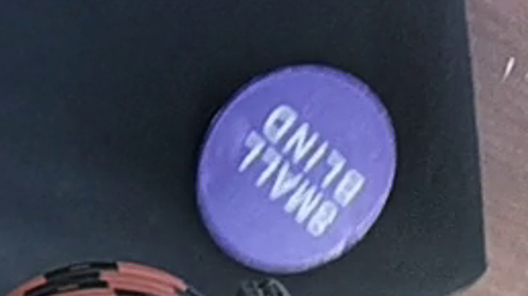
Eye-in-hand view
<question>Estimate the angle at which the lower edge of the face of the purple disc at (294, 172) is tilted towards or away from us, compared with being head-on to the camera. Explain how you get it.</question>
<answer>Normal (right, down, forward): x=0.26, y=0.21, z=-0.94
Result: away from us by 15 degrees</answer>
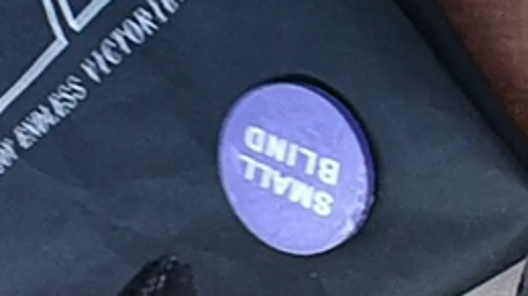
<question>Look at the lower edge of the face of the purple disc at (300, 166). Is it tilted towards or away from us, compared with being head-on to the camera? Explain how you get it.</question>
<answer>Normal (right, down, forward): x=-0.61, y=0.17, z=-0.78
Result: away from us</answer>
